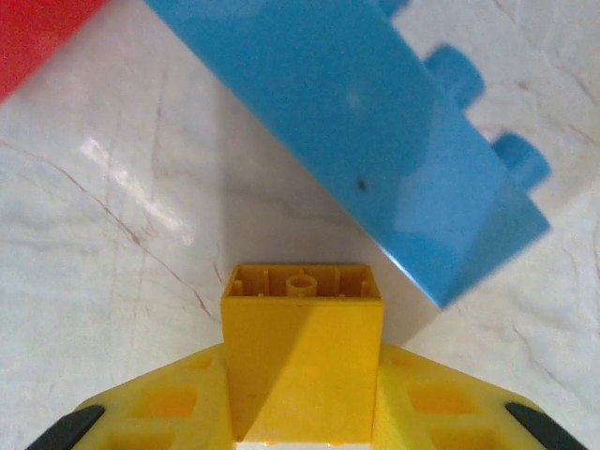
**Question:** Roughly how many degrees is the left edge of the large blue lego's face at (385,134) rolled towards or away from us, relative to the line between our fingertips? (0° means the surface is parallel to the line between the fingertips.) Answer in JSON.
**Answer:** {"direction": "away", "degrees": 2}

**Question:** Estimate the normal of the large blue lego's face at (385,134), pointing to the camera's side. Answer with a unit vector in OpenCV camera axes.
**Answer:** [-0.04, 0.34, -0.94]

